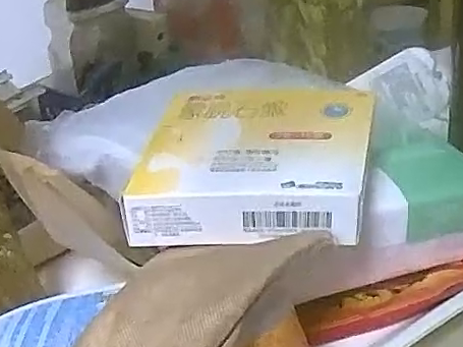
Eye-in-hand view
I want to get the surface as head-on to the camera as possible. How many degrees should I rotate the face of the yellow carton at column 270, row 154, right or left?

Turn it right by 4 deg.

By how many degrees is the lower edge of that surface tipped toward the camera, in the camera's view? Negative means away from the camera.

58

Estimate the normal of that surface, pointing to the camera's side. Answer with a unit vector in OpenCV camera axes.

[-0.08, -0.84, -0.54]

